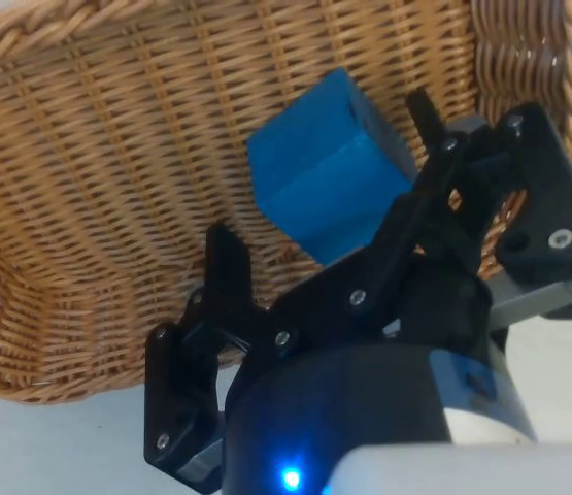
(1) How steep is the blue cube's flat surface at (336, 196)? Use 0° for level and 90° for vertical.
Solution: 5 degrees.
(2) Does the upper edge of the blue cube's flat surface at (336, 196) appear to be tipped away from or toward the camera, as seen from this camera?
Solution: Toward the camera.
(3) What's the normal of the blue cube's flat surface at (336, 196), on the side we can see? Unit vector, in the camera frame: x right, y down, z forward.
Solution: [0.02, 0.65, -0.76]
